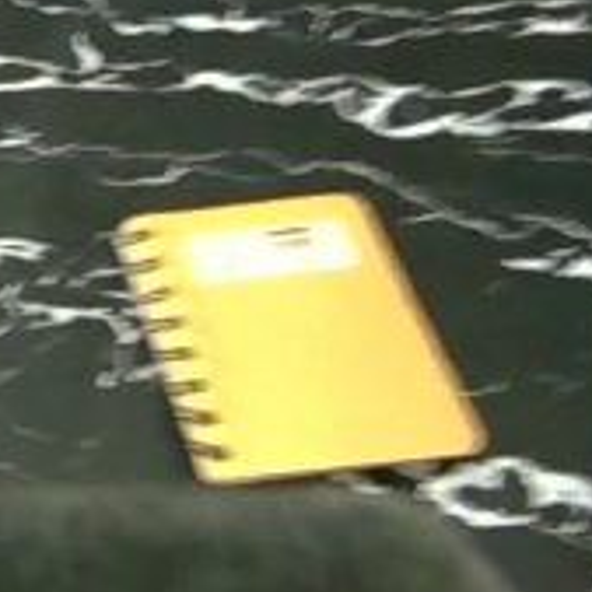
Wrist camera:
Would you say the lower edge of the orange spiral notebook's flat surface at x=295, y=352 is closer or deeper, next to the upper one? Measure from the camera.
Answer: Closer.
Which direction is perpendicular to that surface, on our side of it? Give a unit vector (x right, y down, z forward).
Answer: (0.10, -0.59, -0.80)
